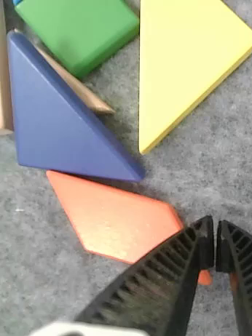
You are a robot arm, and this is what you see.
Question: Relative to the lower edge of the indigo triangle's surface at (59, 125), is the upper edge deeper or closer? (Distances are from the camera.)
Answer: Closer

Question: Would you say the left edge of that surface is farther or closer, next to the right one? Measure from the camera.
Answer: Farther

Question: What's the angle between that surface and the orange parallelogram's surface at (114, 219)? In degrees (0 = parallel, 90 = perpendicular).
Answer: 16°

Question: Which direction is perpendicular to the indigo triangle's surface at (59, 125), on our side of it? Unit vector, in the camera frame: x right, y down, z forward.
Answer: [-0.34, 0.24, -0.91]

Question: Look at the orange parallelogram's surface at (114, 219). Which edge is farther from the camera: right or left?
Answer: Left

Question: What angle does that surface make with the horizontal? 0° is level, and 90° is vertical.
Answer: 2°

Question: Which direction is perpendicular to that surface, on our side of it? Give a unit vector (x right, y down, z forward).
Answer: [-0.27, -0.03, -0.96]

